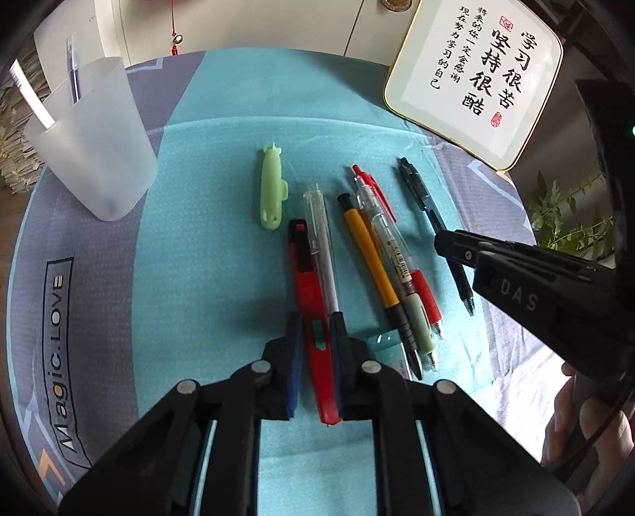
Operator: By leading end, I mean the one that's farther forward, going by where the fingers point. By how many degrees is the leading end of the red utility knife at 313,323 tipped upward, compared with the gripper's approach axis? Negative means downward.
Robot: 53
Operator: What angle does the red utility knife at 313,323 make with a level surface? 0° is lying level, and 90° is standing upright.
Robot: 4 degrees
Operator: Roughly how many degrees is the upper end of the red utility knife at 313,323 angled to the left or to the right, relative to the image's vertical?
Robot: To the left by 10 degrees
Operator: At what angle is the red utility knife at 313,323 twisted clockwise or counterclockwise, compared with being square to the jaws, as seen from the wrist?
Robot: Counterclockwise by 12 degrees
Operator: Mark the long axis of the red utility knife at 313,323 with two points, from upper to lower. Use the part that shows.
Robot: 296,219 and 332,425
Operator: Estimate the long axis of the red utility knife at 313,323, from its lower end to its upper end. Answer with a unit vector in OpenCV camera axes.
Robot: [-0.17, -0.92, 0.37]
